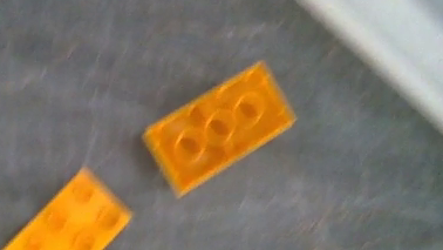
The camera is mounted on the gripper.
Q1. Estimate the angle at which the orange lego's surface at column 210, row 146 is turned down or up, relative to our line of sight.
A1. up by 8 degrees

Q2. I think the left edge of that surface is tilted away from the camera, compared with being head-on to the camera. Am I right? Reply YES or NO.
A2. NO

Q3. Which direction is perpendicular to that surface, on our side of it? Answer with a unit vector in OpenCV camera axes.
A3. [0.40, -0.16, -0.90]

